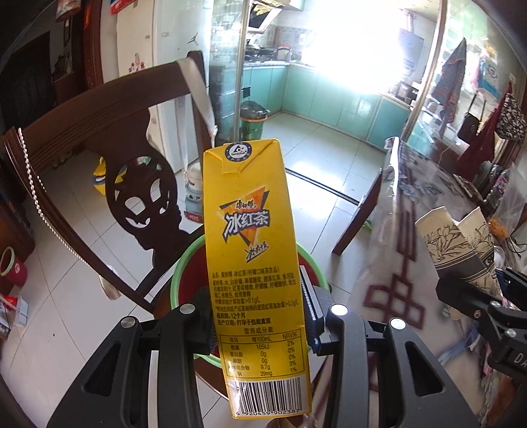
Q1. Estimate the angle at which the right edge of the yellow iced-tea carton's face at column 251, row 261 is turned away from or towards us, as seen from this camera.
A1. 6° towards

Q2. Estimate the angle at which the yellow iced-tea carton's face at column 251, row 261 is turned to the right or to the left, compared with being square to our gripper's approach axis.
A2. 4° left

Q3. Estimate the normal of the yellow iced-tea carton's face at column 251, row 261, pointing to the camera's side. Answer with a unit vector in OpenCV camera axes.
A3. [-0.04, -0.25, -0.97]

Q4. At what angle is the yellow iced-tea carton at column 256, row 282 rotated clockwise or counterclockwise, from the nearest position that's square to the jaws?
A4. 6° CCW

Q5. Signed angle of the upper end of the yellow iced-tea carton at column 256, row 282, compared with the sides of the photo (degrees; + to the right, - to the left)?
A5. -6

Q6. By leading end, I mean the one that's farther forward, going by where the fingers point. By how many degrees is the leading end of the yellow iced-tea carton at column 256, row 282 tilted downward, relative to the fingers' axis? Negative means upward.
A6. -61

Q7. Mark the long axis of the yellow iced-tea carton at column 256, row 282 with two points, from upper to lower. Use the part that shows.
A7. column 244, row 141 and column 271, row 418

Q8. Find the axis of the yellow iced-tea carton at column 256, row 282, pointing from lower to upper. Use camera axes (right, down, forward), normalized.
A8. [-0.09, -0.96, 0.26]

